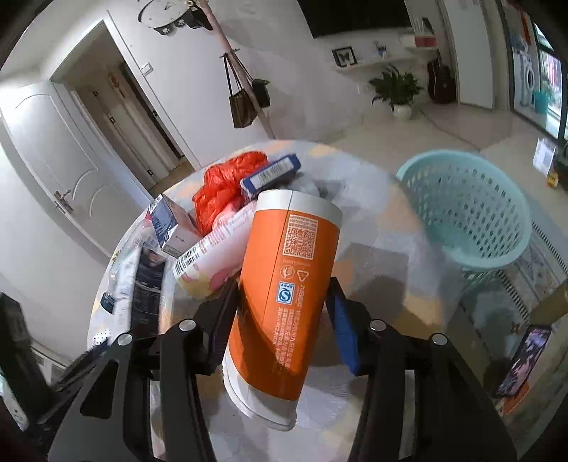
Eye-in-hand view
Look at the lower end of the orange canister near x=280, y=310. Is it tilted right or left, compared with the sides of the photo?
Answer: left
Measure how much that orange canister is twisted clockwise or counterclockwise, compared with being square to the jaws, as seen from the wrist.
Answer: 13° clockwise
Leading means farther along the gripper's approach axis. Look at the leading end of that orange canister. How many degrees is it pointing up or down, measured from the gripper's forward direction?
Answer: 64° up
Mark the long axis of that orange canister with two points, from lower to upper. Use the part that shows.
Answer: x=253, y=424 and x=304, y=193
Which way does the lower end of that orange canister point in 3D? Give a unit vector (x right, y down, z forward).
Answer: x=-0.21, y=0.96, z=-0.18
